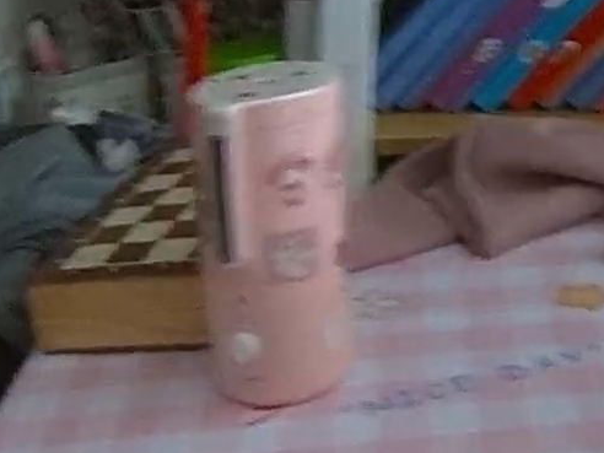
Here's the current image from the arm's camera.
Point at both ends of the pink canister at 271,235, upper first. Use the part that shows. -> 274,62 and 283,407
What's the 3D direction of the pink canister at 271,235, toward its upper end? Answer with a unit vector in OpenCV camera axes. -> x=-0.04, y=-0.93, z=-0.36
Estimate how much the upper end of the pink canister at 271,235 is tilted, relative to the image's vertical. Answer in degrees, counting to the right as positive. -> -2
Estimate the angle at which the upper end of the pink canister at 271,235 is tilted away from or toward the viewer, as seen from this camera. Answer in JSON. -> {"direction": "toward", "degrees": 22}
